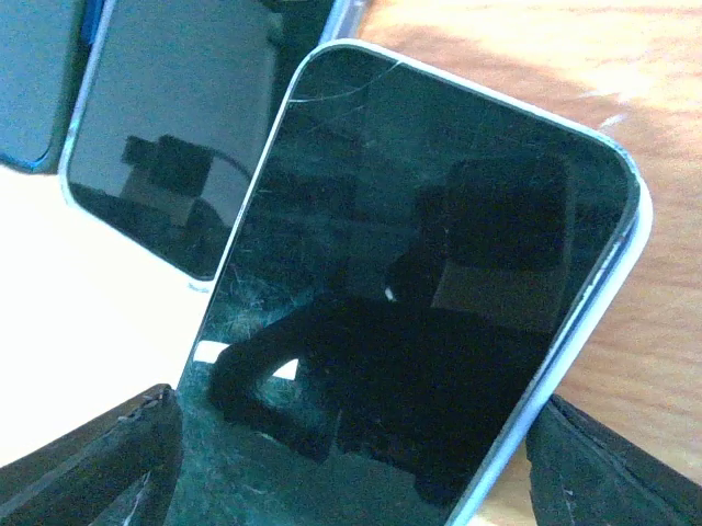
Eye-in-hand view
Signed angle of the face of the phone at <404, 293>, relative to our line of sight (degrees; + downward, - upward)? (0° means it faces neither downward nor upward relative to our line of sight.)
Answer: 8
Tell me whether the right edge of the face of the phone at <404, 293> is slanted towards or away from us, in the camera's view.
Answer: Towards us.
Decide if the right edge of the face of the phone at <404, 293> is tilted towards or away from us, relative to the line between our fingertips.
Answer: Towards us.
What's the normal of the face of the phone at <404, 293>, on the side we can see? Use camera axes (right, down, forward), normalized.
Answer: x=-0.30, y=0.06, z=-0.95
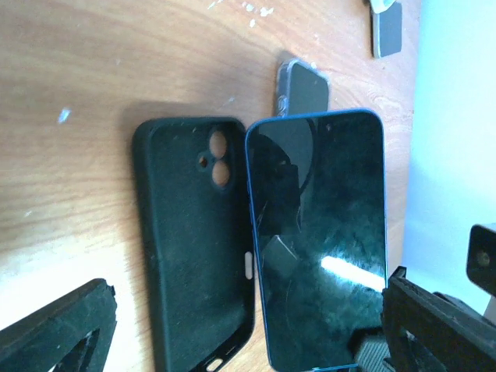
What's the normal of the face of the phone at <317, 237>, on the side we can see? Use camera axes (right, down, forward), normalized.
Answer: x=0.01, y=0.14, z=-0.99
